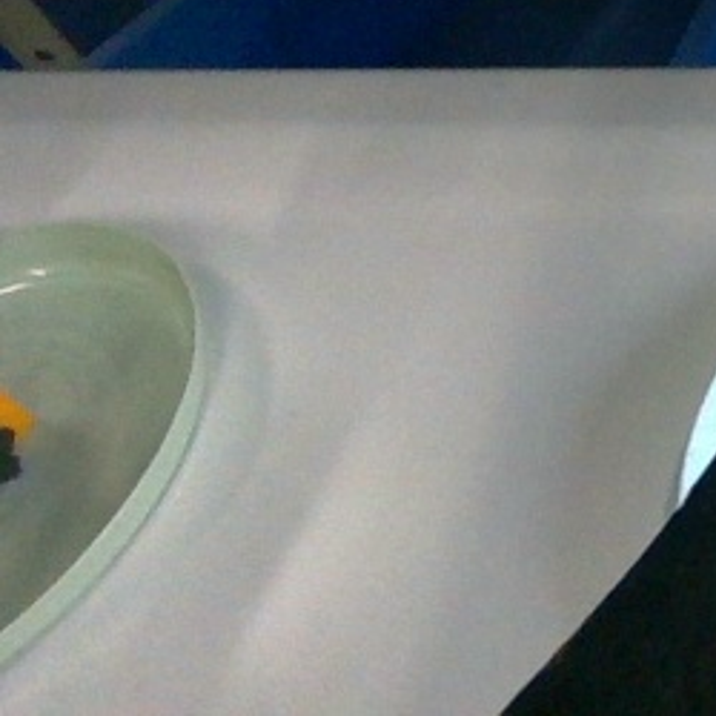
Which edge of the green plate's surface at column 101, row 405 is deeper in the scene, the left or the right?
left
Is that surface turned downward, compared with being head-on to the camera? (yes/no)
no
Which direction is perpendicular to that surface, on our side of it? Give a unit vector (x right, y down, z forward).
x=-0.44, y=-0.50, z=-0.75
